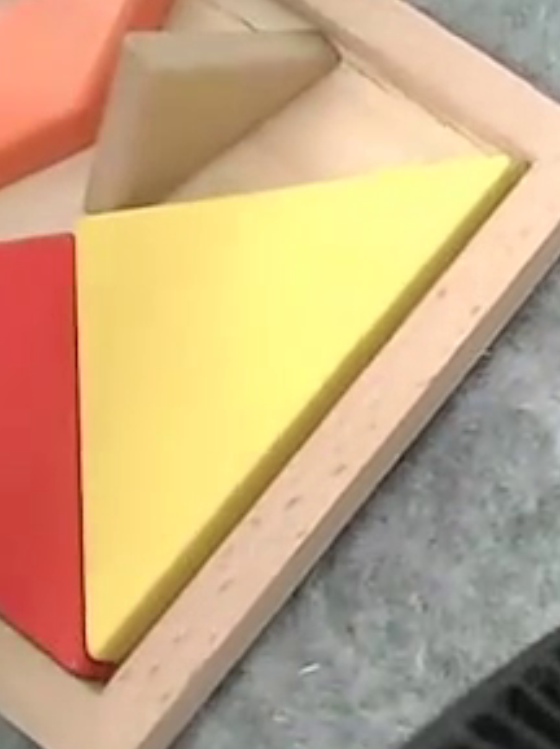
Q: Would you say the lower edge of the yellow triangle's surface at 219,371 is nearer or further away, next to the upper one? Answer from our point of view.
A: nearer
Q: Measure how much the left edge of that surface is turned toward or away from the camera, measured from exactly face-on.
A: away by 23 degrees
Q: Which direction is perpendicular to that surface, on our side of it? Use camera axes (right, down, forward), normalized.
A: [-0.34, -0.23, -0.91]
